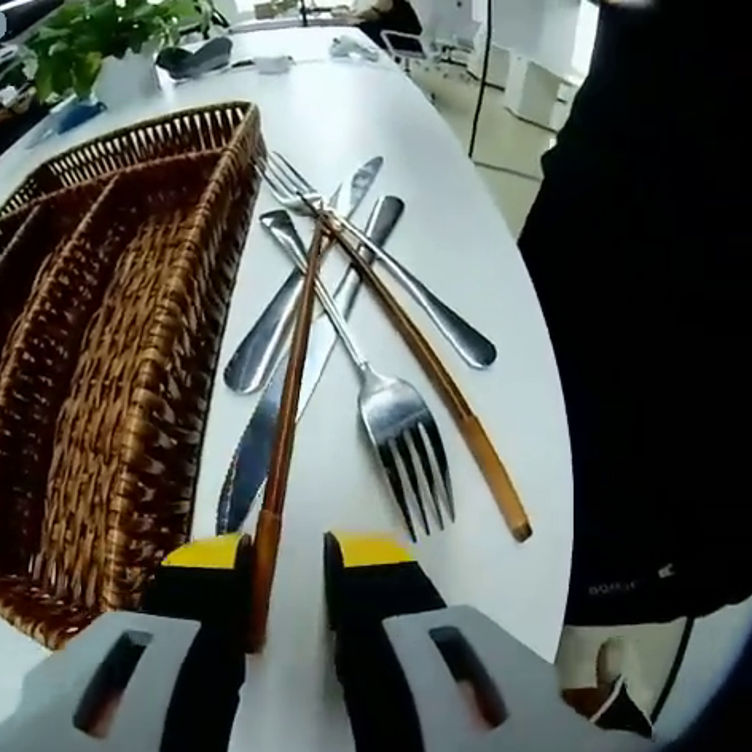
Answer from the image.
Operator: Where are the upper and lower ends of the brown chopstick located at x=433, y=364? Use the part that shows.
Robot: x=311, y=206 and x=523, y=541
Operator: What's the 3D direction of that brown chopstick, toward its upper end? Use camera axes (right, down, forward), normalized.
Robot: [-0.49, -0.82, 0.29]
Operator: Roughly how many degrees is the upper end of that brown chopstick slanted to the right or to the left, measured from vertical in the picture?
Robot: 32 degrees to the left
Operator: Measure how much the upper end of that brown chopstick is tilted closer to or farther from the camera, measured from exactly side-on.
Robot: 19 degrees farther from the camera
